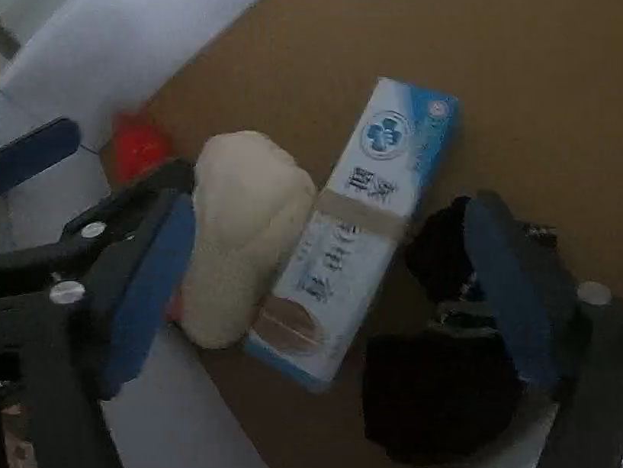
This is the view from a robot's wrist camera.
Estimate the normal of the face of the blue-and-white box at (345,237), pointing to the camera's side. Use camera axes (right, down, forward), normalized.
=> [-0.37, -0.13, -0.92]
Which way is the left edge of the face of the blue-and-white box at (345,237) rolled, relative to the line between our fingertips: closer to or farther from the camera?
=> Farther
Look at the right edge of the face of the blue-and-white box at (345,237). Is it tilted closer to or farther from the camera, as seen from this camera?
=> Closer
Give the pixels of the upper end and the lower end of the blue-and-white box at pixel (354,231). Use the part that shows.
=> (422,83) and (279,373)
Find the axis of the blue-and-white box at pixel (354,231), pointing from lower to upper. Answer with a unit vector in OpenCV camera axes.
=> [0.44, -0.89, -0.05]
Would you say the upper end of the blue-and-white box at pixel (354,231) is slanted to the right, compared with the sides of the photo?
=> Yes
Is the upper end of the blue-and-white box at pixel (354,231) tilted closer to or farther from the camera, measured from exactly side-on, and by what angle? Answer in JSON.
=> {"direction": "none", "degrees": 0}
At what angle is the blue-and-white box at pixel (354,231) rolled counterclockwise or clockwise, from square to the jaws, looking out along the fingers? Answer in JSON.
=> {"direction": "CW", "degrees": 30}
